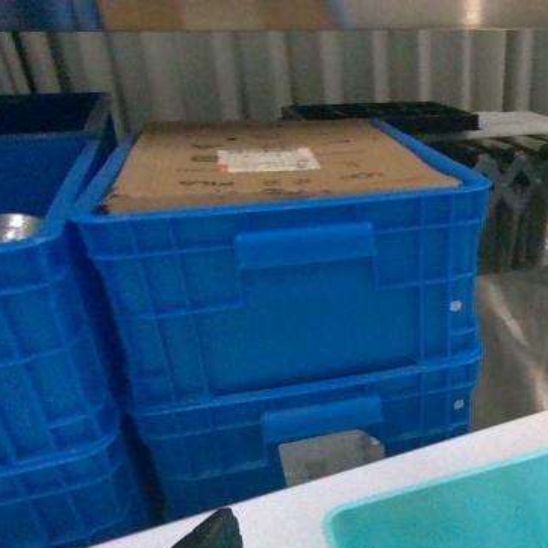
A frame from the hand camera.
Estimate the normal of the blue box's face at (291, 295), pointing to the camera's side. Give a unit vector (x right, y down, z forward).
x=0.10, y=0.36, z=-0.93

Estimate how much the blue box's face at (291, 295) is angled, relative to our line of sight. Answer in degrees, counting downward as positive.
23

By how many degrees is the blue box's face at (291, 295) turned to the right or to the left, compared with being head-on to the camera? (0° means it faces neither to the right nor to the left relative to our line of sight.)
Right by 8°.

